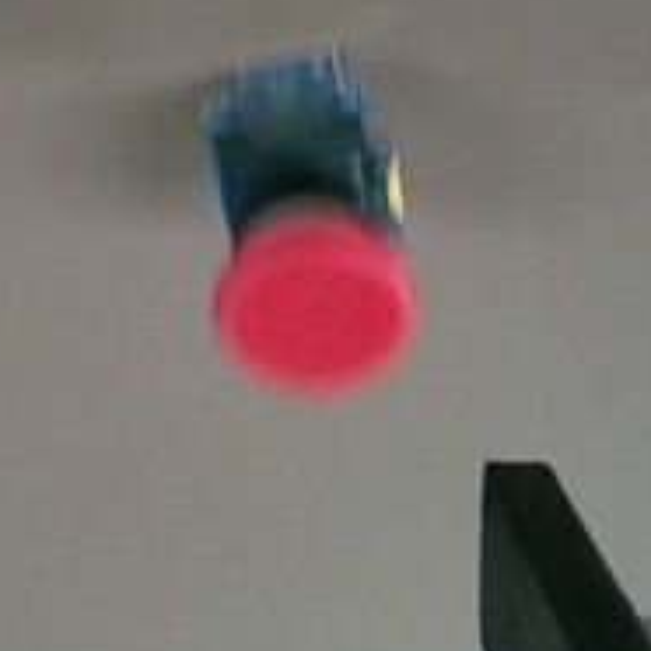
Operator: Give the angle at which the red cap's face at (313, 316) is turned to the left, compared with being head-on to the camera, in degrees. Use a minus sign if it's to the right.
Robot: -3
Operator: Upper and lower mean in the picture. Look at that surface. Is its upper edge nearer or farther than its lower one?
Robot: nearer
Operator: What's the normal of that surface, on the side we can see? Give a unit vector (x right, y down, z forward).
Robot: [0.05, 0.55, -0.83]
